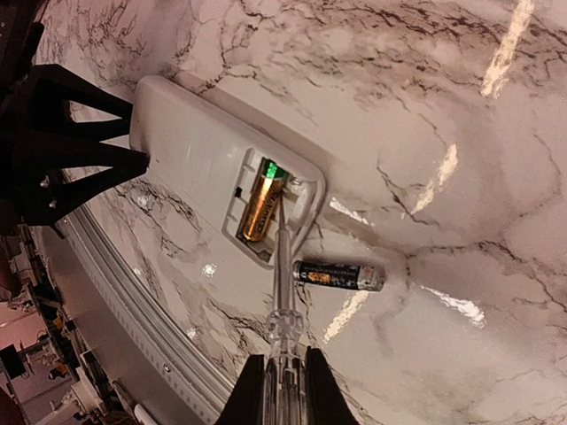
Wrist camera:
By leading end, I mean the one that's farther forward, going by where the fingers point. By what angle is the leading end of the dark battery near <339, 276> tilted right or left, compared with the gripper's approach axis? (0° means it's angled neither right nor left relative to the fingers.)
left by 57°
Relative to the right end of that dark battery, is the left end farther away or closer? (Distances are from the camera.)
farther away
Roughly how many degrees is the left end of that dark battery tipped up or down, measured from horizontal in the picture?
up by 5°
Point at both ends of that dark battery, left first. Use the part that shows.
<293, 271> and <385, 279>
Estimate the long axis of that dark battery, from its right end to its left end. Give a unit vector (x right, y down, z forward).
(-0.82, 0.02, 0.57)
